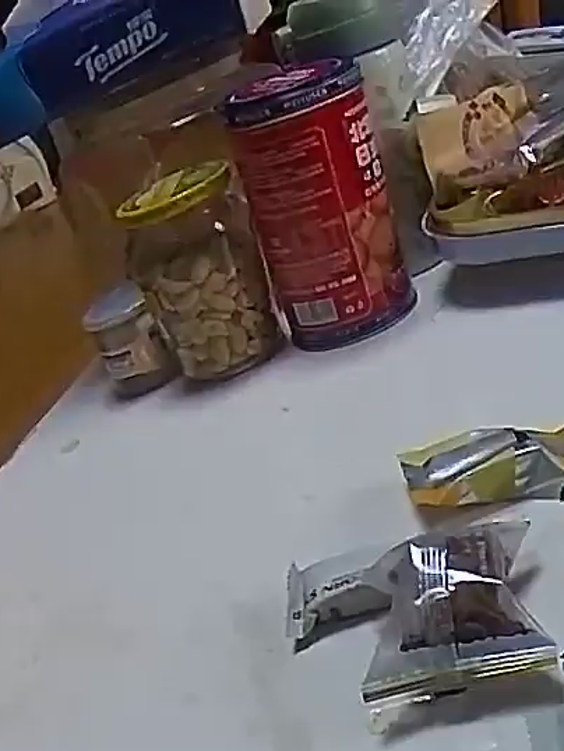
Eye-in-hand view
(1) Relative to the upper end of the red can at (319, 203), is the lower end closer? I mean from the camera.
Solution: no
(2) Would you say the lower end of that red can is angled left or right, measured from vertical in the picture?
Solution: right
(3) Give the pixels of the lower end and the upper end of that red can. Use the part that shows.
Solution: (356, 339) and (286, 68)
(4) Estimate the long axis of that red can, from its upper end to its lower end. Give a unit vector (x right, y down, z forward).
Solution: (0.33, 0.85, 0.41)
